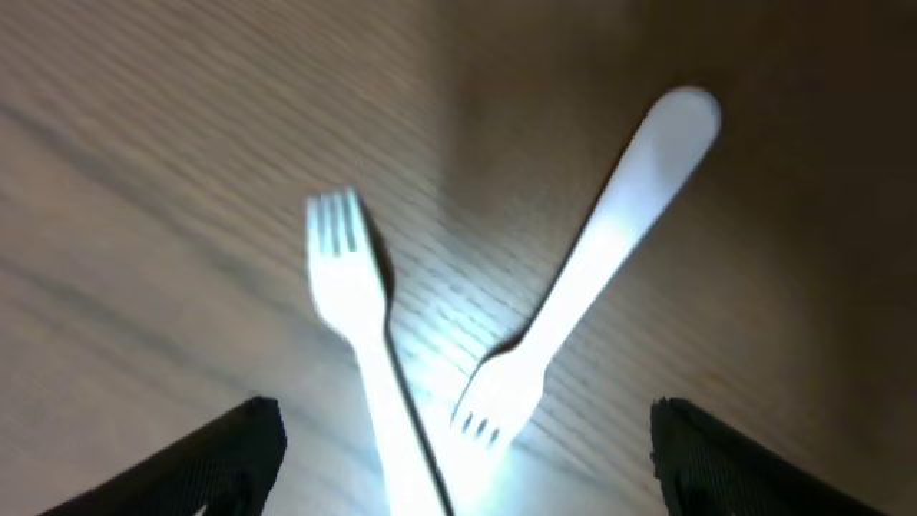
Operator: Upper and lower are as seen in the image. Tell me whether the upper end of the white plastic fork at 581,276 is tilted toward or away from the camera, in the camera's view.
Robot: Toward.
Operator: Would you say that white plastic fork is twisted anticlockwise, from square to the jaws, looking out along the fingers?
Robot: No.
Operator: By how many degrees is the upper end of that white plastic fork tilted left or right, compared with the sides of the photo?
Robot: 33° right.
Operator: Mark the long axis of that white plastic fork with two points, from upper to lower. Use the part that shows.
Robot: 703,91 and 468,446
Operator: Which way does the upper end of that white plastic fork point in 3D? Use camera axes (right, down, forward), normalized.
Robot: (0.49, -0.84, -0.24)
